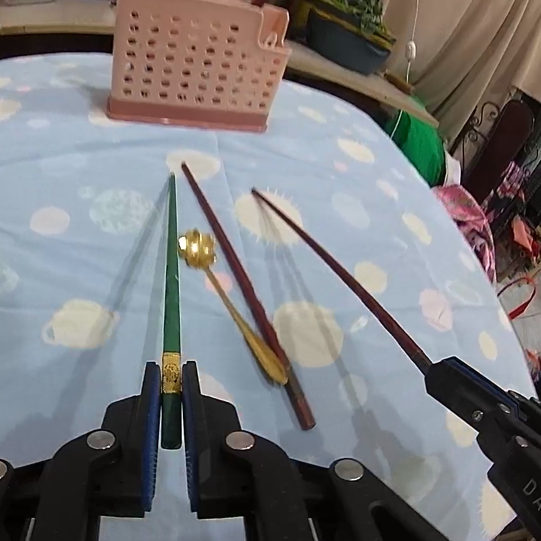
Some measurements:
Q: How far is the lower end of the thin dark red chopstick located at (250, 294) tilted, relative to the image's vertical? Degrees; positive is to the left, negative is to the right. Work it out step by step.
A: Ends: lower (311, 428); upper (181, 164)
Result: -26
